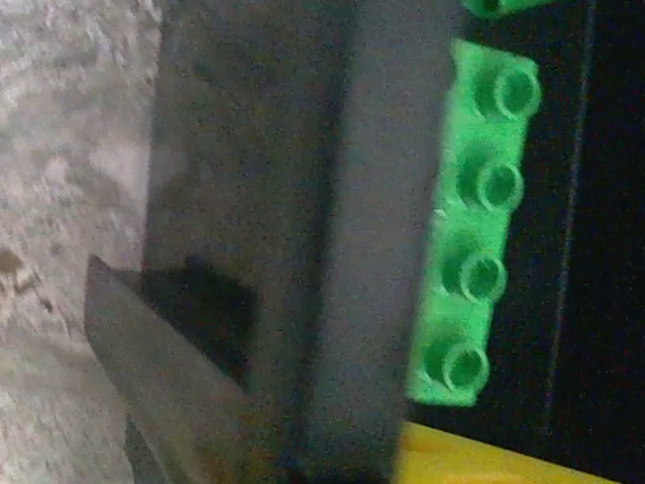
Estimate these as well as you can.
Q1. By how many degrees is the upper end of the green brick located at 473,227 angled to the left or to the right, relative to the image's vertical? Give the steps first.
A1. Ends: upper 504,42; lower 441,407
Result: To the right by 10°

